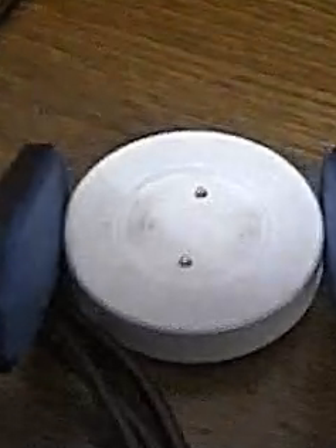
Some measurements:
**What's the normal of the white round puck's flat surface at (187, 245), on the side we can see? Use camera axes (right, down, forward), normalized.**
[-0.02, -0.55, -0.84]

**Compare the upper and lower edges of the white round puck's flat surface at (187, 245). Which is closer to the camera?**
the lower edge

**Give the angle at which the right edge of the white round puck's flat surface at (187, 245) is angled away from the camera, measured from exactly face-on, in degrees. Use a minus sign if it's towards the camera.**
-1

